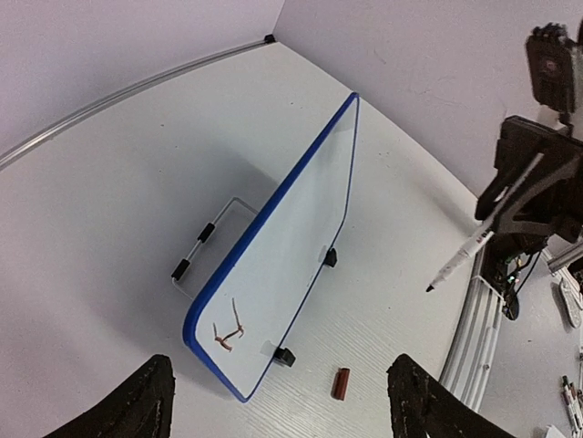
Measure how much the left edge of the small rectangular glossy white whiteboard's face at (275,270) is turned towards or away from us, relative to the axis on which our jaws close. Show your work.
Normal (right, down, forward): x=0.90, y=0.31, z=-0.31
Line between the fingertips: x=1.00, y=0.00, z=0.02
Result: Towards by 63°

